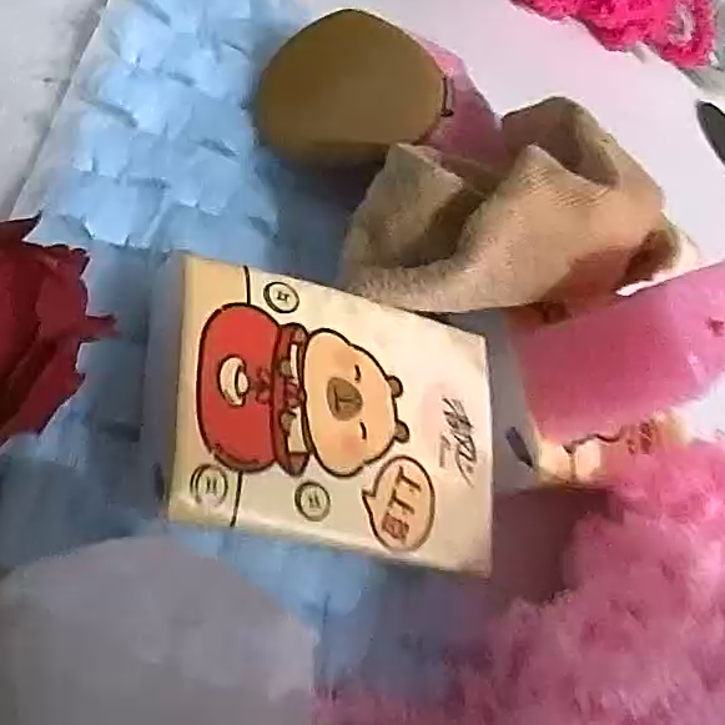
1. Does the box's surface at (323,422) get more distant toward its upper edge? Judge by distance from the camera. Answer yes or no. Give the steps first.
Normal (right, down, forward): (0.51, -0.30, -0.81)
Result: Yes.
